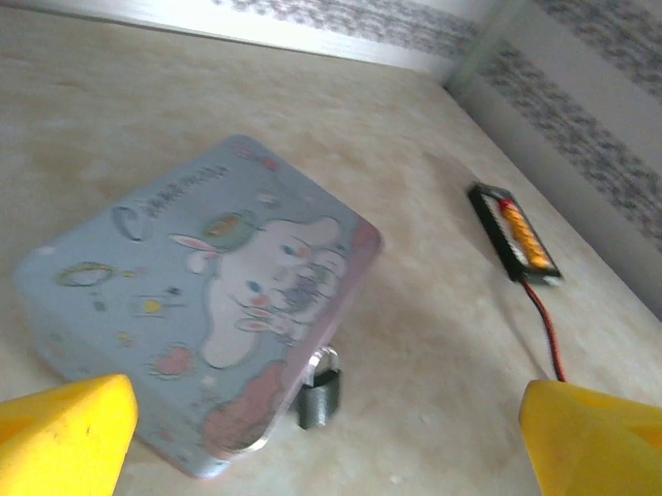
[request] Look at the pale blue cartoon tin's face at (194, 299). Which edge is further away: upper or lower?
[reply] Upper.
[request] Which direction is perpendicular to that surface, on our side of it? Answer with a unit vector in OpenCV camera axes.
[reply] x=0.42, y=-0.59, z=-0.68
